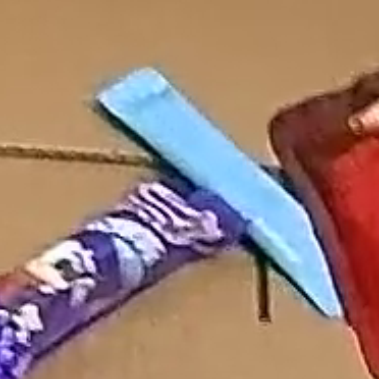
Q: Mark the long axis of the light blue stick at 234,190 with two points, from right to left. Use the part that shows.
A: 351,306 and 115,75
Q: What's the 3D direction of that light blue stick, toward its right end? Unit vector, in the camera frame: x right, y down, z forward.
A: [0.64, 0.63, -0.43]
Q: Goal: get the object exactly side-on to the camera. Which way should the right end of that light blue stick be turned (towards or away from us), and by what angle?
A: turn it 25 degrees away from us
